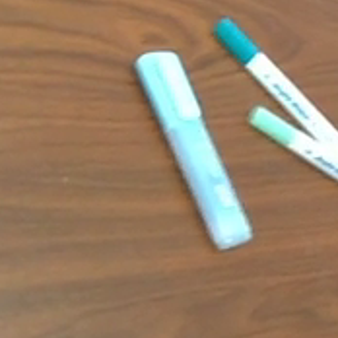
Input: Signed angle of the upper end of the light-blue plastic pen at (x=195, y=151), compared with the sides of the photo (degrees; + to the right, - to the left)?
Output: -23
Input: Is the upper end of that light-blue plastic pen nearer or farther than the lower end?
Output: Farther
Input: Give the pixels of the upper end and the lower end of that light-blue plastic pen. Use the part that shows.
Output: (x=152, y=50) and (x=235, y=246)
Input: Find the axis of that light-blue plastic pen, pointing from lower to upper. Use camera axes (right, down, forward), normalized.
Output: x=-0.37, y=-0.90, z=0.24
